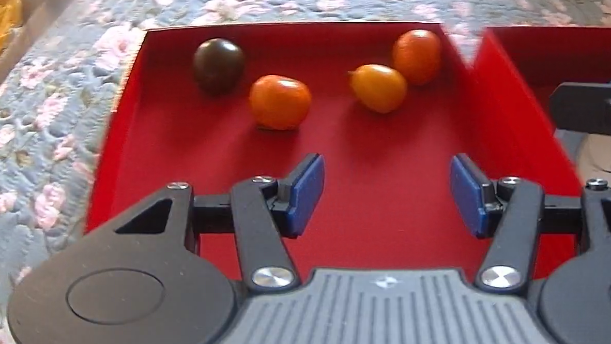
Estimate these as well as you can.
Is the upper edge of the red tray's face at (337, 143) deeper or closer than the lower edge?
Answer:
Deeper
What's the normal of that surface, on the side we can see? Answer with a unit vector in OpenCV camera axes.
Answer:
[0.01, -0.55, -0.84]
